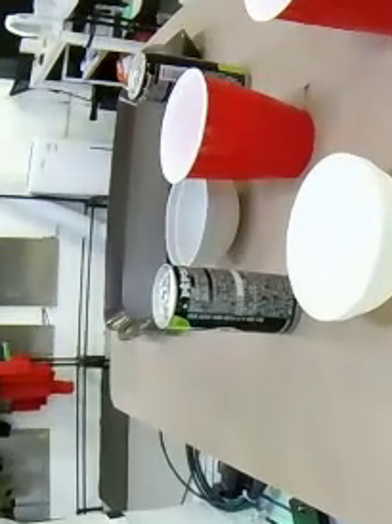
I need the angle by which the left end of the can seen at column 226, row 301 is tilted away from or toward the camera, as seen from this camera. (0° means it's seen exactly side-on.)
24° toward.
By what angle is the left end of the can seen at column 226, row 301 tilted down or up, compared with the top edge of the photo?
5° up.
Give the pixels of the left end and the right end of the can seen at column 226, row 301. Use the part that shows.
column 153, row 295 and column 299, row 308
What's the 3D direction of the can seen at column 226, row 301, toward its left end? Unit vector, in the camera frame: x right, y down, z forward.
(-0.93, -0.11, -0.36)
